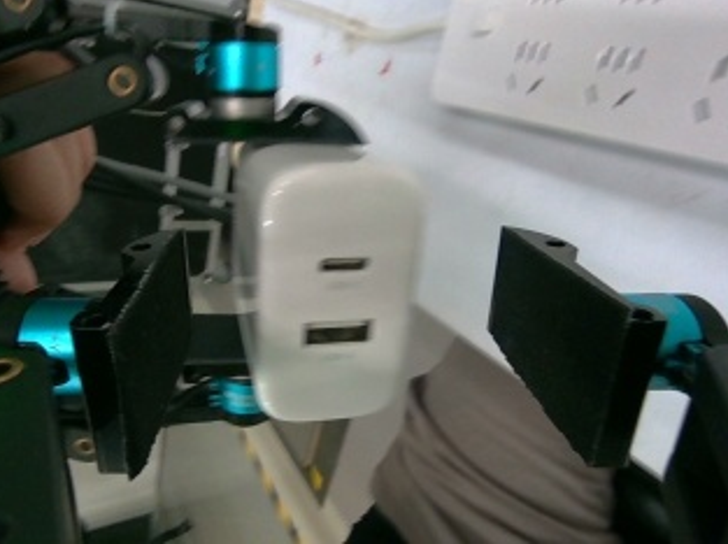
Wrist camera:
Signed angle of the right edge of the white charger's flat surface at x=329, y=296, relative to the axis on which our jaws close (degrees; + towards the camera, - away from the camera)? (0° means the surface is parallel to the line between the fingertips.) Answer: -7
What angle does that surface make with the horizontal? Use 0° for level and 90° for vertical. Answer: 69°
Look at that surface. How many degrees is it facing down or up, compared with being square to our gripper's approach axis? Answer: Down by 6°
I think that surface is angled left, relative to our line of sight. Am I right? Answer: No
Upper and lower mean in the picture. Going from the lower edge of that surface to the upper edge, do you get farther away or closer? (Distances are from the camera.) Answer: Closer
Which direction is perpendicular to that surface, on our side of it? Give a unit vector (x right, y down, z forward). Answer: [0.25, 0.40, -0.88]
